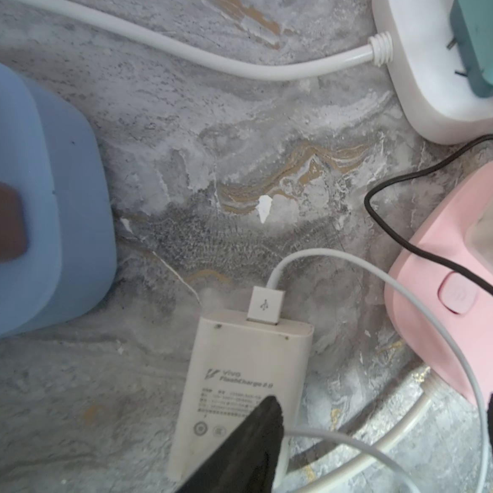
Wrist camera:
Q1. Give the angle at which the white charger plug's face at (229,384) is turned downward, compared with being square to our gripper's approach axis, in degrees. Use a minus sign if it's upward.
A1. -28

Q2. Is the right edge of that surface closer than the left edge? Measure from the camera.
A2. Yes

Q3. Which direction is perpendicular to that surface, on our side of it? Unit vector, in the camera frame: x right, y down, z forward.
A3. (-0.32, -0.02, -0.95)

